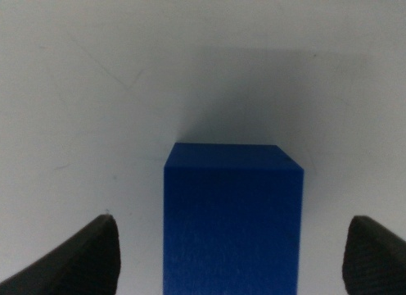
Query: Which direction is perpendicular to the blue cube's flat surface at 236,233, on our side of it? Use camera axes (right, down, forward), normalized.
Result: [0.03, 0.13, -0.99]
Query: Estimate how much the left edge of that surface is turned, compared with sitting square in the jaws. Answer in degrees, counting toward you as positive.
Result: 3
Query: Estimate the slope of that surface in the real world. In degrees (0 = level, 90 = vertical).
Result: 3 degrees
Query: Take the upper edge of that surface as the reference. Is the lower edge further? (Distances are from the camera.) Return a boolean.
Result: True
